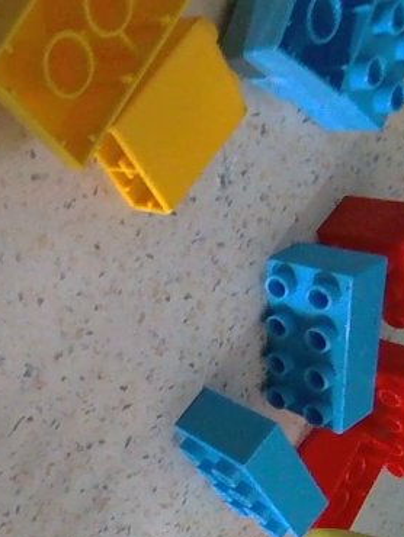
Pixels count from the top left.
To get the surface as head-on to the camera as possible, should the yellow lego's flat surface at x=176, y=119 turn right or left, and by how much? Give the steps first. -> Normal (right, down, forward): [0.73, 0.21, -0.64]
Result: Turn it 45 degrees left.
